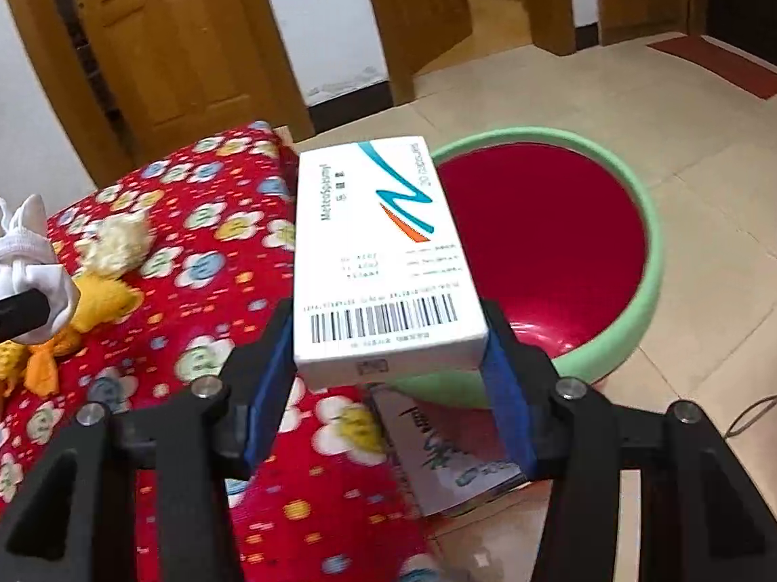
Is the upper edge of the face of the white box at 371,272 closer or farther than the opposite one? farther
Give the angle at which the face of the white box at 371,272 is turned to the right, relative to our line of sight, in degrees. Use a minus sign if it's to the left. -6
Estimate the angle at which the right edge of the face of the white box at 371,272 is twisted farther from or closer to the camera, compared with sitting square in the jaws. 4 degrees closer
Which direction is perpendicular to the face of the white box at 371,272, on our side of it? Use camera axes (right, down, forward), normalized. x=-0.06, y=-0.55, z=-0.83
